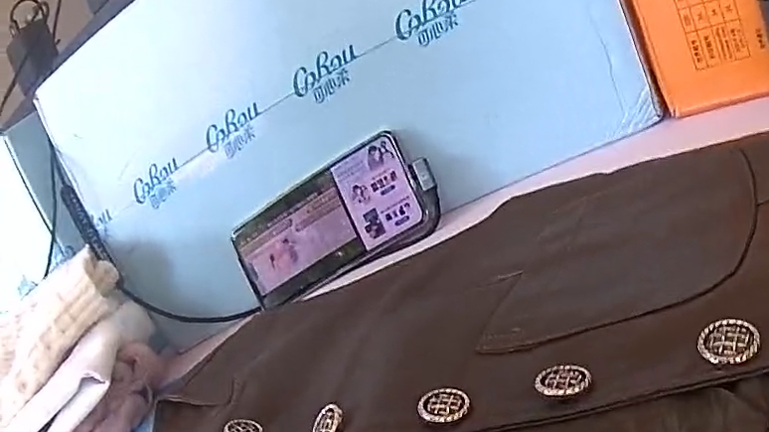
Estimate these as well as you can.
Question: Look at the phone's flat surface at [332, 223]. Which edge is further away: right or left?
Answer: Left.

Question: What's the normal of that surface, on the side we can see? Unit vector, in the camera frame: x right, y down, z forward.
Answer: [-0.35, 0.12, -0.93]

